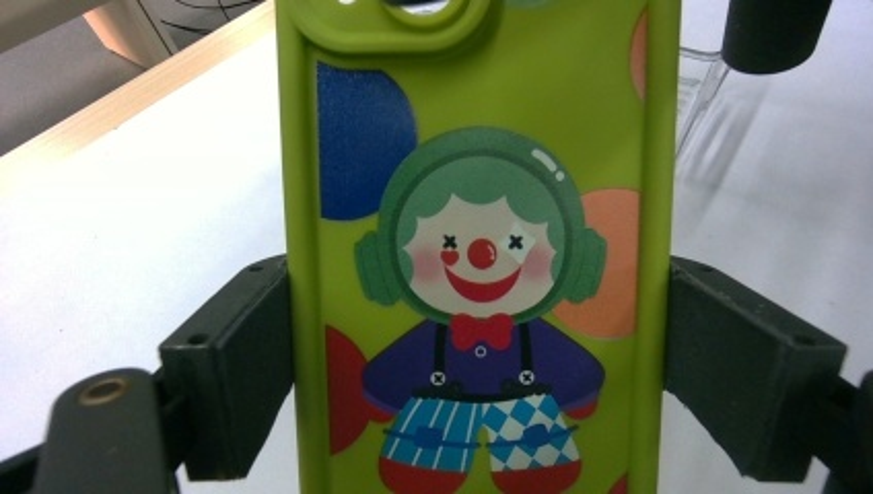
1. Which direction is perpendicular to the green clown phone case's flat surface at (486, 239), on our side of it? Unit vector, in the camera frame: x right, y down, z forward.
(-0.01, 0.14, -0.99)
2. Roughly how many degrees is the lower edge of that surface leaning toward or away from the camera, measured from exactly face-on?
7 degrees away from the camera
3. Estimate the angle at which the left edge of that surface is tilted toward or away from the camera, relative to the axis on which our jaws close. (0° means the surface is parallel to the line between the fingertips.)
0 degrees
